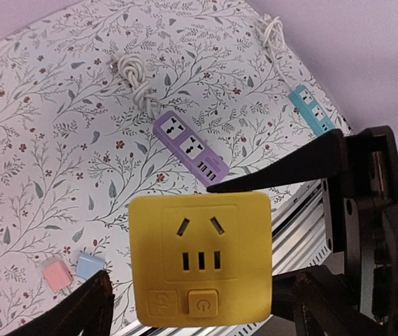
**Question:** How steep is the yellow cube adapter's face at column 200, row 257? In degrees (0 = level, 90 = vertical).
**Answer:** 15°

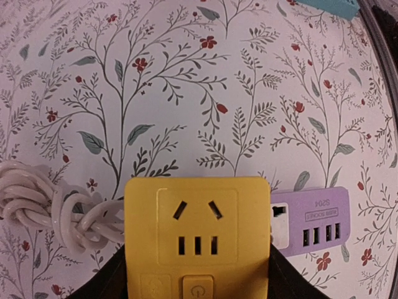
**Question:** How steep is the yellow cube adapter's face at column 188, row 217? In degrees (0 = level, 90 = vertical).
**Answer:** 1°

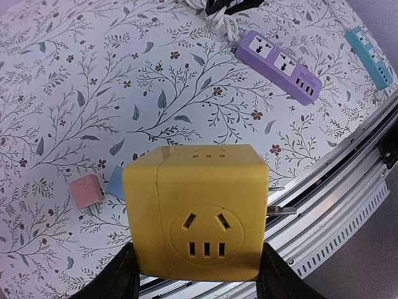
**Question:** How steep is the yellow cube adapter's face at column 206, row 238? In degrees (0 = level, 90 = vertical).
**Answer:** 19°

